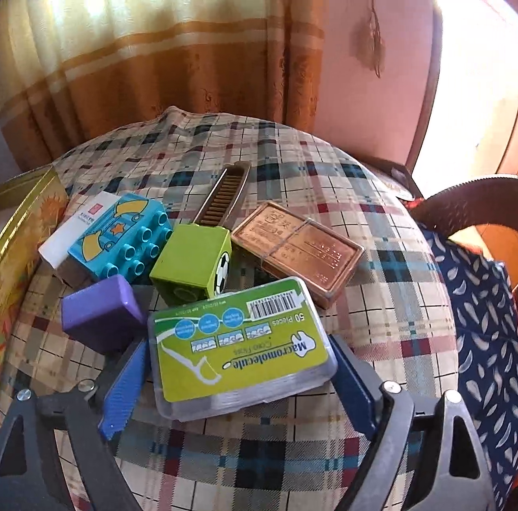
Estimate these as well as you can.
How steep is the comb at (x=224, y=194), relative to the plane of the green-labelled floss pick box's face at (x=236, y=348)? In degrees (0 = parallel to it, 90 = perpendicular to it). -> 0°.
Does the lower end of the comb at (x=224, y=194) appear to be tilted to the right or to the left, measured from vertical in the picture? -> To the left.
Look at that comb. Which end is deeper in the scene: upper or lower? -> The upper end.
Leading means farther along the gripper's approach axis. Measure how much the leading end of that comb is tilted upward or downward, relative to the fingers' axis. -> 42° upward.
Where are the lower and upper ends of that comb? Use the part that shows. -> (x=206, y=229) and (x=243, y=158)
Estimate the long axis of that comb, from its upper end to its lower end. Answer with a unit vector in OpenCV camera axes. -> x=-0.23, y=0.77, z=-0.60
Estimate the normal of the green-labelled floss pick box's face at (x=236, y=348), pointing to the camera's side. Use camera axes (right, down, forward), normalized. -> x=-0.01, y=-0.62, z=-0.78
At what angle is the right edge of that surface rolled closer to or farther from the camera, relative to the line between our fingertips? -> 5° closer to the camera.
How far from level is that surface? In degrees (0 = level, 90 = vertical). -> 1°.
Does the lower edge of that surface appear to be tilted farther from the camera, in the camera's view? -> No.
